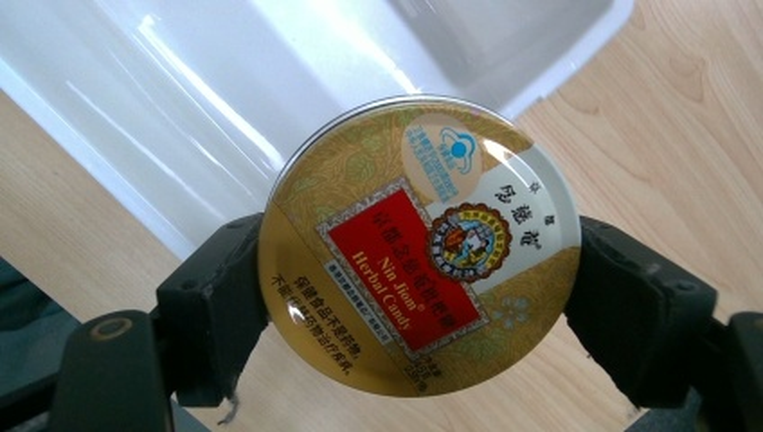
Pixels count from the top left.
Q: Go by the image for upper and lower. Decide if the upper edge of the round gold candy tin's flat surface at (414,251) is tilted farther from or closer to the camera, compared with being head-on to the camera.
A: Closer to the camera.
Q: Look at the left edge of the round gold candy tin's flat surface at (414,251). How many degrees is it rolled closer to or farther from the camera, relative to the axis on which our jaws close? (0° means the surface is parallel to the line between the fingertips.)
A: Closer to the camera by 2°.
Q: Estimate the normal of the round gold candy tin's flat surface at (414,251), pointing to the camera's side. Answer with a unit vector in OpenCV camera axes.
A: (0.03, 0.28, -0.96)
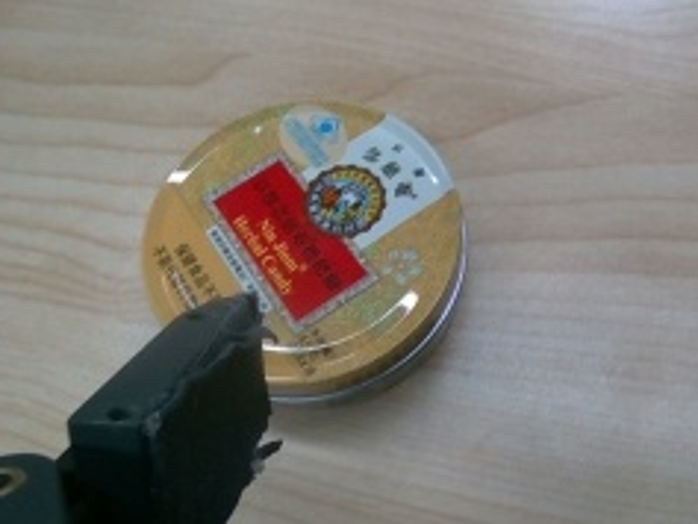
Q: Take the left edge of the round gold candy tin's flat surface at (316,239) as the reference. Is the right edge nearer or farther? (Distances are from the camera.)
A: Nearer.
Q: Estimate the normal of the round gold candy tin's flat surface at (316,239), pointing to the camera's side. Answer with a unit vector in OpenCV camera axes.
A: (-0.17, -0.43, -0.89)
